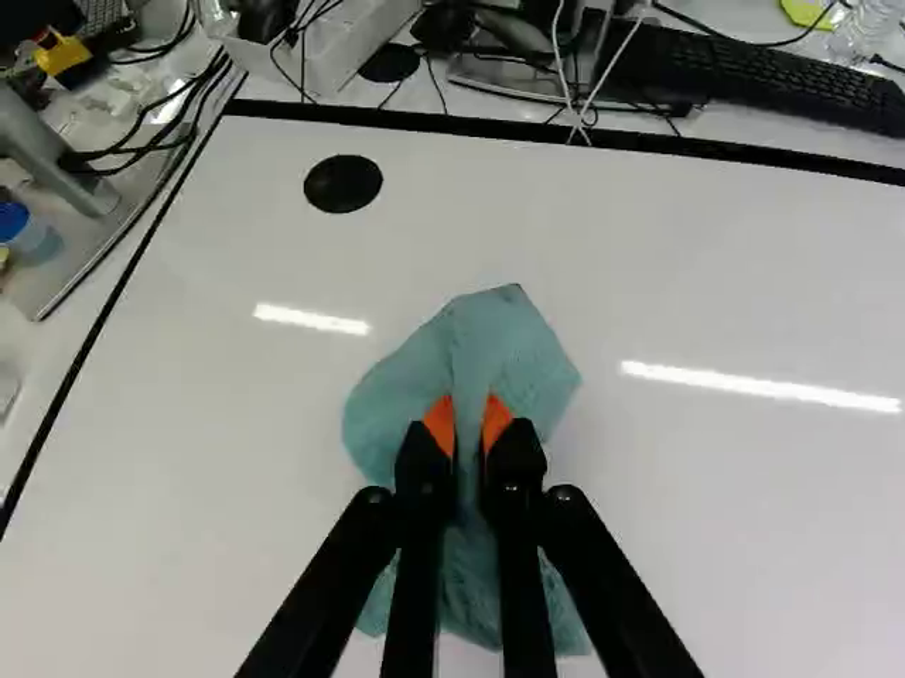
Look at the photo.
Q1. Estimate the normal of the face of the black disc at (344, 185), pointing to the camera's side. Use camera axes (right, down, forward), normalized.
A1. (-0.03, -0.39, -0.92)

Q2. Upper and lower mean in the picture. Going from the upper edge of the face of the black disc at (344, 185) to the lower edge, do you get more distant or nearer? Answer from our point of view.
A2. nearer

